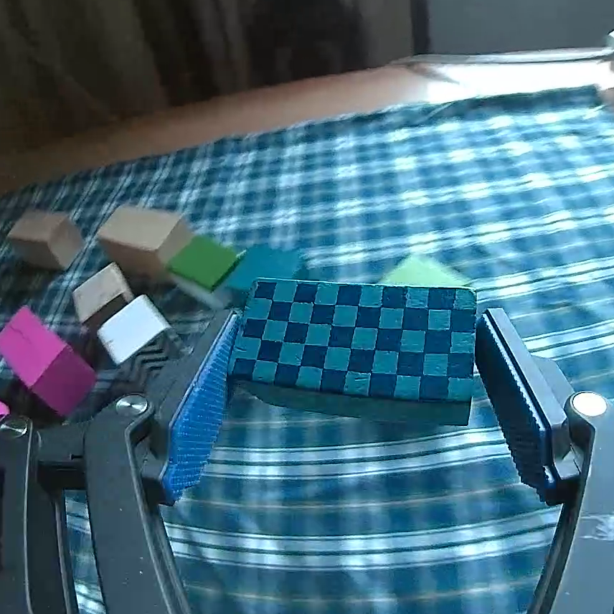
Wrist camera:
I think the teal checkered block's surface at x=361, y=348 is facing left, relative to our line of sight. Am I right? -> yes
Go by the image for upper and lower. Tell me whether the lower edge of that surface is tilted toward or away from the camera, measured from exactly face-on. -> toward
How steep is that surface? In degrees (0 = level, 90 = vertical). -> 9°
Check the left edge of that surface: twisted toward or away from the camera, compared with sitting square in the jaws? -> away
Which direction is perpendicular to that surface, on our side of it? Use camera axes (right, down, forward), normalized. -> (-0.25, -0.48, -0.84)
